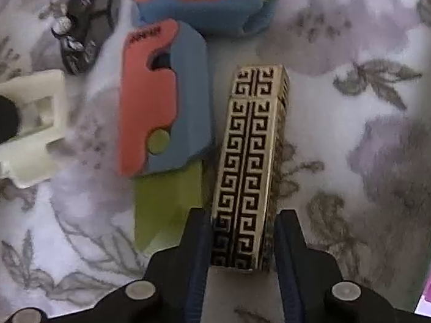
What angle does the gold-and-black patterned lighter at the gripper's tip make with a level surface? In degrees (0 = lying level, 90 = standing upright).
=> 1 deg
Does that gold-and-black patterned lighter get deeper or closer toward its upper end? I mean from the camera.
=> deeper
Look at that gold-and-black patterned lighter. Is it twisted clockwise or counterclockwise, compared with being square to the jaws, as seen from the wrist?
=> clockwise
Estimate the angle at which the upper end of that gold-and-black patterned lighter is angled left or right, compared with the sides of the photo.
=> 7 deg right
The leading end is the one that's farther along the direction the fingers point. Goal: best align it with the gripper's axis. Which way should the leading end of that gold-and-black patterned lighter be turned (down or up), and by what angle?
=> turn it 56 deg down
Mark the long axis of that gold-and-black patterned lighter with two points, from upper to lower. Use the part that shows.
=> (261, 63) and (236, 268)
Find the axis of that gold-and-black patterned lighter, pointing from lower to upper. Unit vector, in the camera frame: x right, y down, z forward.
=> x=0.14, y=-0.96, z=0.22
